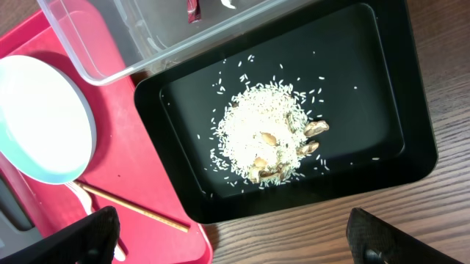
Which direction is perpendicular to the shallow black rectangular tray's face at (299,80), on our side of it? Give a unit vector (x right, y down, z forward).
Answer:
[-0.19, 0.28, -0.94]
